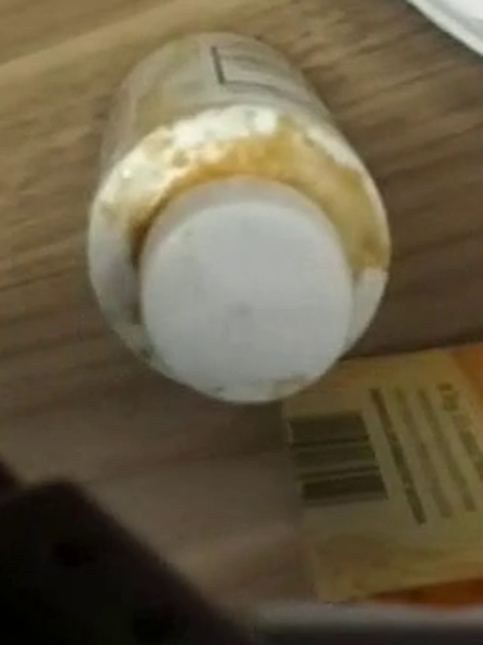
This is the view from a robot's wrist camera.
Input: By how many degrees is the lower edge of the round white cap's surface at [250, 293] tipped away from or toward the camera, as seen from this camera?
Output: away from the camera by 21°
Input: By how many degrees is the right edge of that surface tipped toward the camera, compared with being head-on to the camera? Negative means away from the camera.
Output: -2
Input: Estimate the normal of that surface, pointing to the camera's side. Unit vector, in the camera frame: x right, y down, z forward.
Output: (0.03, 0.38, -0.92)
